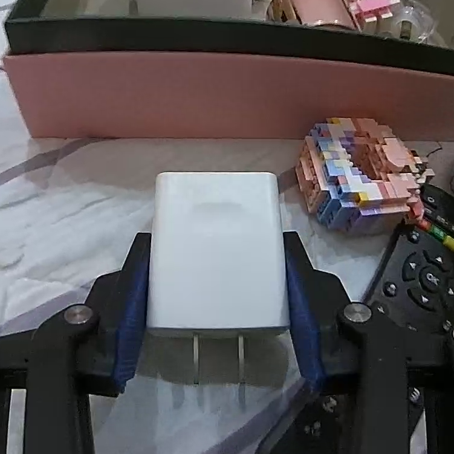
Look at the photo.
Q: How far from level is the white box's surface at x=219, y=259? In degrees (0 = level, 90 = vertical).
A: 5 degrees
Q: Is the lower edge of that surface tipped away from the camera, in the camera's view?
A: No
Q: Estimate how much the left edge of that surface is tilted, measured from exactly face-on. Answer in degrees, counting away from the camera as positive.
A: -4
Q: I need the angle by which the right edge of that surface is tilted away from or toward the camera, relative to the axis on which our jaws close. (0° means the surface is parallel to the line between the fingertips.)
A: 2 degrees away from the camera
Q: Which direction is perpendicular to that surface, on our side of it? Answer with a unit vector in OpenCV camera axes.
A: [0.09, -0.39, -0.92]
